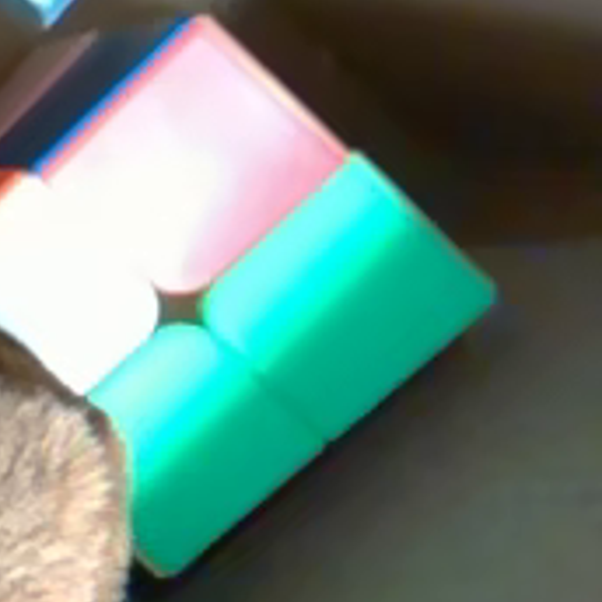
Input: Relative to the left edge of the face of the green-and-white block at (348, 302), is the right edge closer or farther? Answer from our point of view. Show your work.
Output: Normal (right, down, forward): [0.52, 0.11, -0.85]
Result: Farther
